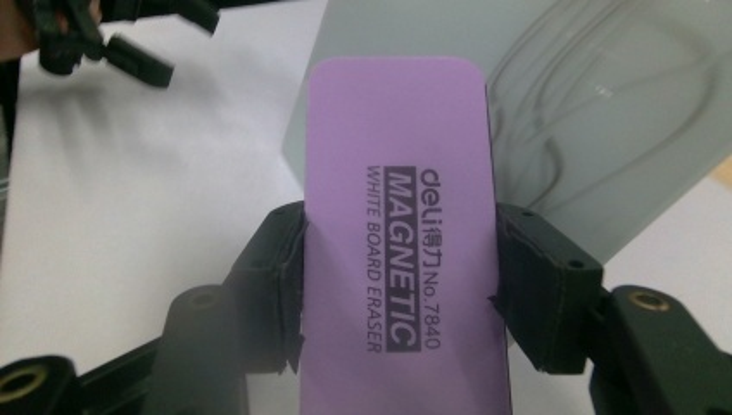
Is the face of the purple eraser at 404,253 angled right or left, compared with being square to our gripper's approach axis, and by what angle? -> 4 degrees left.
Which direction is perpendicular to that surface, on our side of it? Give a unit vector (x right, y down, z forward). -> (-0.05, -0.15, -0.99)
